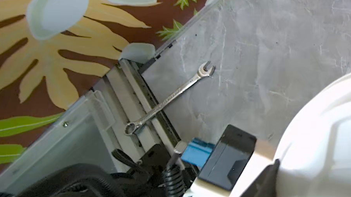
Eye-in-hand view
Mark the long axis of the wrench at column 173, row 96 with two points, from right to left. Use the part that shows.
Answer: column 213, row 64 and column 126, row 134
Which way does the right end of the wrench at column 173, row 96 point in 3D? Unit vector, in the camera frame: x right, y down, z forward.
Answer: x=0.68, y=-0.61, z=-0.40
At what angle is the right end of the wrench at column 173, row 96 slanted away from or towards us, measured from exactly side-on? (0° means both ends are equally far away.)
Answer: 24° towards us
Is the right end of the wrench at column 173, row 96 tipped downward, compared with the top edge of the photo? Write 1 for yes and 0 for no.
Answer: 0
